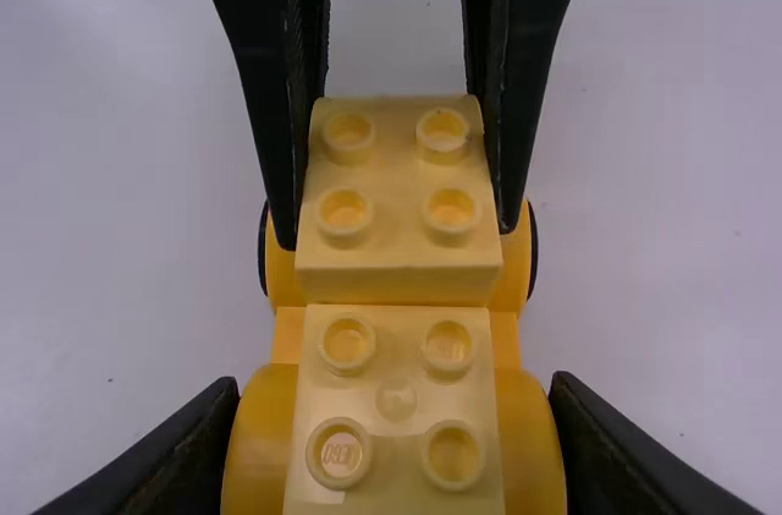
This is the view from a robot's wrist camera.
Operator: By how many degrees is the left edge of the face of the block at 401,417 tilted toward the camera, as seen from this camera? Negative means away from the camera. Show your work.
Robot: Normal (right, down, forward): [-0.02, -0.44, -0.90]
Result: 0
